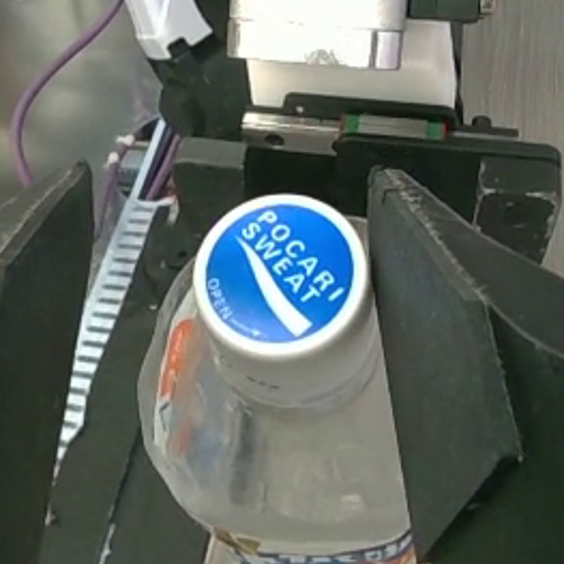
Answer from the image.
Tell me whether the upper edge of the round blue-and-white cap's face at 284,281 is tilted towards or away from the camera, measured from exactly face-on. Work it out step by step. Normal (right, down, forward): (-0.15, -0.36, -0.92)
Result: away
